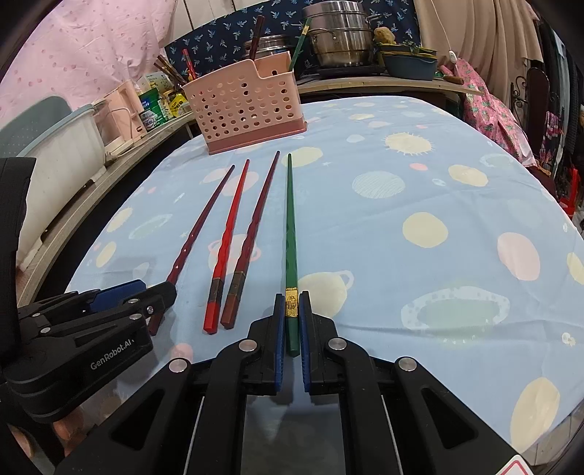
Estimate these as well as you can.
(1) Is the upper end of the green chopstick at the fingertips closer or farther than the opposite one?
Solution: farther
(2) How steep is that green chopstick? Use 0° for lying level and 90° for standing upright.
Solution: 2°
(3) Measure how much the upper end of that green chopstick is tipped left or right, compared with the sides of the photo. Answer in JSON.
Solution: {"direction": "left", "degrees": 1}
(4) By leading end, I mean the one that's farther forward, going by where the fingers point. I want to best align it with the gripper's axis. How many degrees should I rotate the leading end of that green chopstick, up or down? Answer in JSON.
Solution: {"turn": "down", "degrees": 29}
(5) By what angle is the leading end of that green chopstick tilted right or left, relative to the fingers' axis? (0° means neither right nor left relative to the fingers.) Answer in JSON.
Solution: {"direction": "left", "degrees": 1}
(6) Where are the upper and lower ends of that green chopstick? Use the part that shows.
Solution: (289, 153) and (292, 356)
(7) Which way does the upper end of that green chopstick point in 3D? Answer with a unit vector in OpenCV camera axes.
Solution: [-0.01, -0.67, 0.74]
